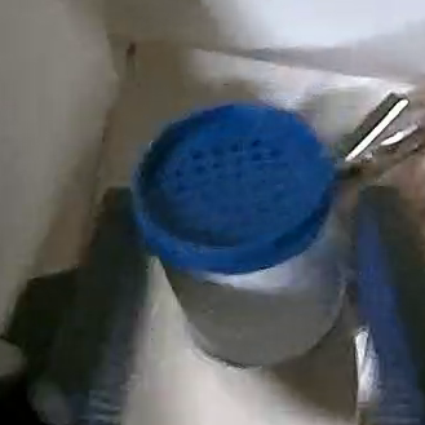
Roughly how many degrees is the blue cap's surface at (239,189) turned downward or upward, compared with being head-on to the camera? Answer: 38 degrees up.
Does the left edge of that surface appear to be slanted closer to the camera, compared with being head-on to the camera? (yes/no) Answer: No.
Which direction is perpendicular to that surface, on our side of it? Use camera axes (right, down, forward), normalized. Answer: x=-0.16, y=-0.59, z=-0.79
